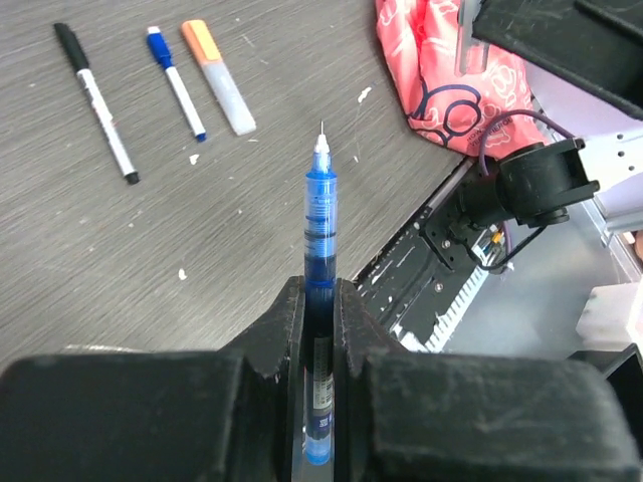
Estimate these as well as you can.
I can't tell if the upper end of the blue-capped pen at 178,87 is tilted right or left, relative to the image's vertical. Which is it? left
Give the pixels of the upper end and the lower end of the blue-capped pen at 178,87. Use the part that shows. 148,27 and 204,140
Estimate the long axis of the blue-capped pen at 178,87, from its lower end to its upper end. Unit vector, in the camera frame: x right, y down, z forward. x=-0.44, y=-0.90, z=-0.07
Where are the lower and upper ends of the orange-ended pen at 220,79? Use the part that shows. 248,132 and 188,20
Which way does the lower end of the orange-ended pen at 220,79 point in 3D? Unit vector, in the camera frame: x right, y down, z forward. x=0.46, y=0.88, z=0.09
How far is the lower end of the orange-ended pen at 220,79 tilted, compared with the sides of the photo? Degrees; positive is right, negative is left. 28
